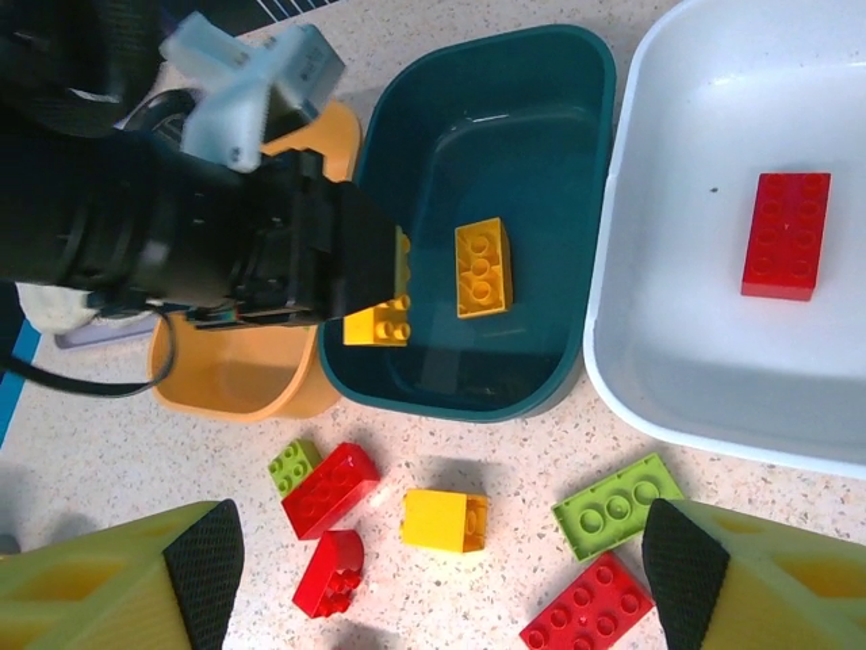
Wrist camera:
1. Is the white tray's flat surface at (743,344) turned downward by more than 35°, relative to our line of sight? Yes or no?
No.
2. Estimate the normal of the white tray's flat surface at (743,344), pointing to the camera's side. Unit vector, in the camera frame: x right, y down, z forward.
x=-0.45, y=-0.29, z=-0.84
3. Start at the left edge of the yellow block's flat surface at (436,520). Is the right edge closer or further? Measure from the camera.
Closer.
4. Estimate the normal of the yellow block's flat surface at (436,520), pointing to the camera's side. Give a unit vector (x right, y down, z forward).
x=-0.46, y=-0.29, z=-0.84
